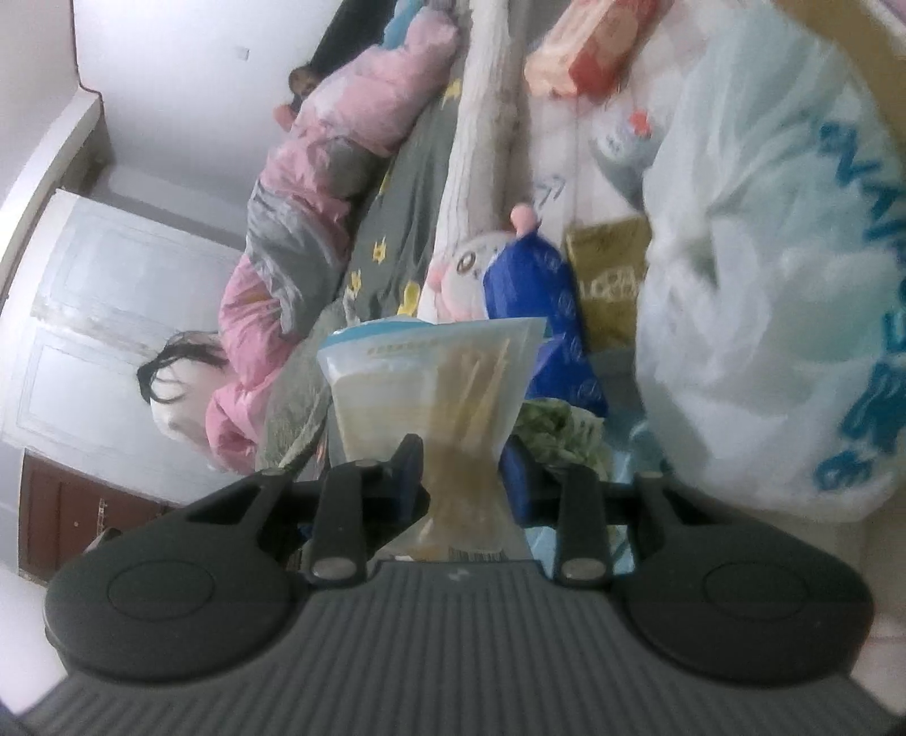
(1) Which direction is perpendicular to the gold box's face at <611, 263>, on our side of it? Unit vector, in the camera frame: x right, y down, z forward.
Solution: x=-0.62, y=-0.26, z=-0.74
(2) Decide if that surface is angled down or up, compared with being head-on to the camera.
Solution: Up
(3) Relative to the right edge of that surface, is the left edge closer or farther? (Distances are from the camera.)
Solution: Farther
